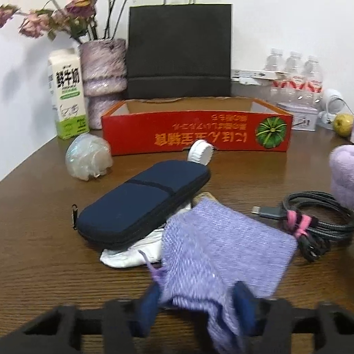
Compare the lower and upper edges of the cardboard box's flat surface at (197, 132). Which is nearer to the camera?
upper
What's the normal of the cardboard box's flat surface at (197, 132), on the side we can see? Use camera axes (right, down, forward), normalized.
x=0.04, y=0.44, z=-0.89
